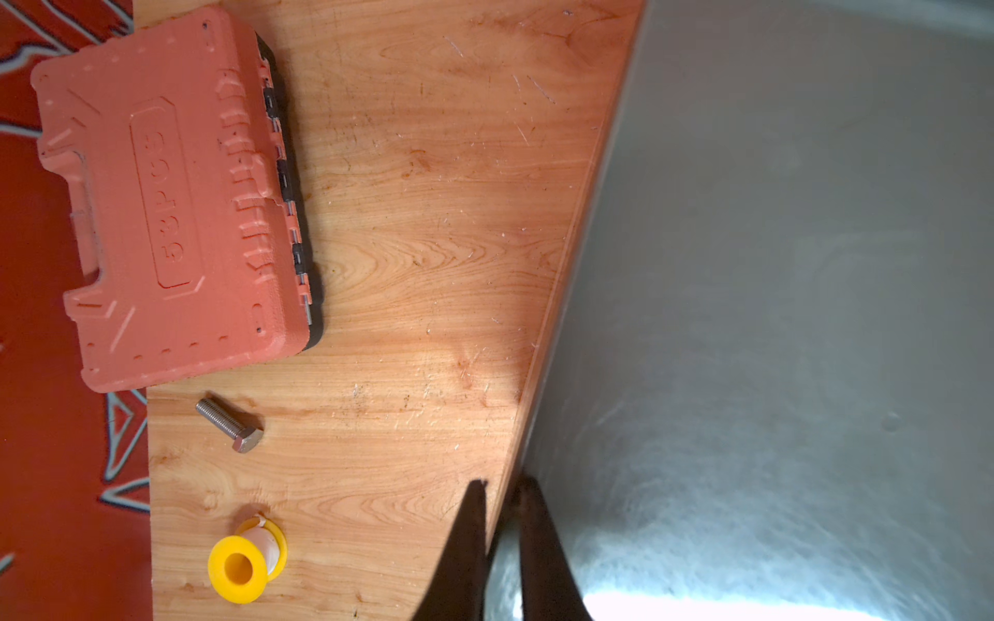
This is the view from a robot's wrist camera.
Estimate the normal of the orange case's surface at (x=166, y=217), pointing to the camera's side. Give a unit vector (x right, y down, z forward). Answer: (-0.11, 0.05, -0.99)
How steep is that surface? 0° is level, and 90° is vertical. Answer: 0°
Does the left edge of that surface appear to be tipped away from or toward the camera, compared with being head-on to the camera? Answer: Away
